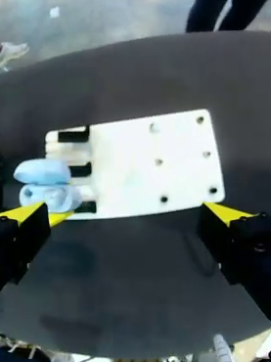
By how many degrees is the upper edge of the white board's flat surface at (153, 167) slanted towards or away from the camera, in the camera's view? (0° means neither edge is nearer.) 7° away
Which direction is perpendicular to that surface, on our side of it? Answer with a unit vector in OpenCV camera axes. x=-0.12, y=-0.06, z=-0.99
